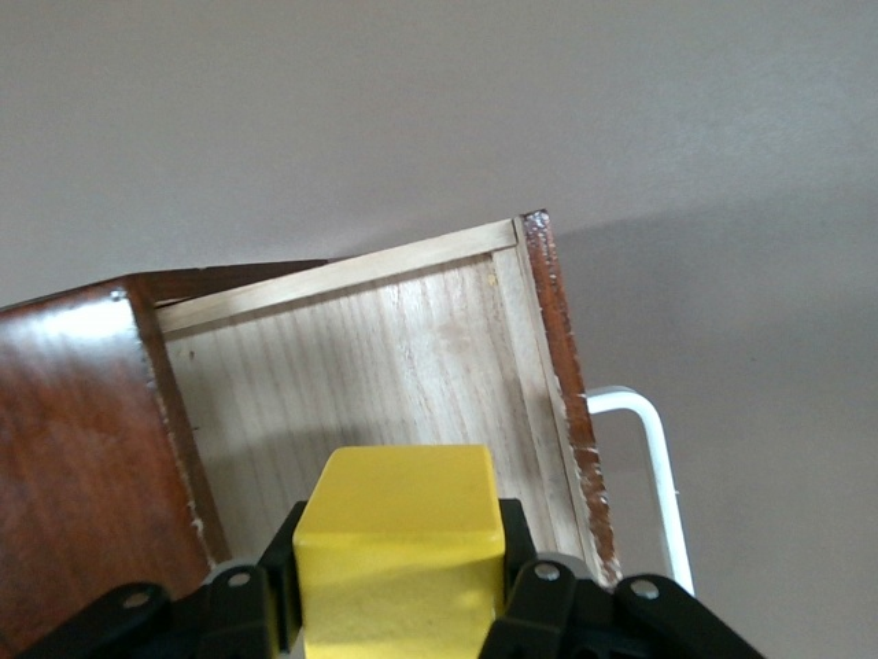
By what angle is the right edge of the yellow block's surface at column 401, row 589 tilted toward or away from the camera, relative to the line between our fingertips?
2 deg toward

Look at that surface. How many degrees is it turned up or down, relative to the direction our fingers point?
6 deg down

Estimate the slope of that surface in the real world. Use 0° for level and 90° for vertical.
6 deg

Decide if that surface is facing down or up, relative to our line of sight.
Down

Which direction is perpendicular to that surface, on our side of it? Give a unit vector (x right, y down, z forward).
[-0.03, 0.21, -0.98]

